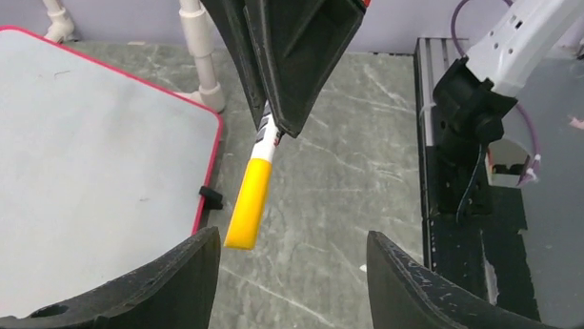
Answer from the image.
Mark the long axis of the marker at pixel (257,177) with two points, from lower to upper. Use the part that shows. (237,249) and (276,105)
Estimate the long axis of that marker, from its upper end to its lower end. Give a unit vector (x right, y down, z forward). x=-0.19, y=0.83, z=-0.53
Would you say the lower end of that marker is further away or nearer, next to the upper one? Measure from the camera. Nearer.
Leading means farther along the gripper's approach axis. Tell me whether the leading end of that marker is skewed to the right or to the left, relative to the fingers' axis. To the right.
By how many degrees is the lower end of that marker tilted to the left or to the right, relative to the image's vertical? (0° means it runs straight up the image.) 15 degrees to the left.
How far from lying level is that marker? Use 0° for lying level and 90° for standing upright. 6 degrees.
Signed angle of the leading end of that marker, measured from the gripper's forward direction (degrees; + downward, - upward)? -10
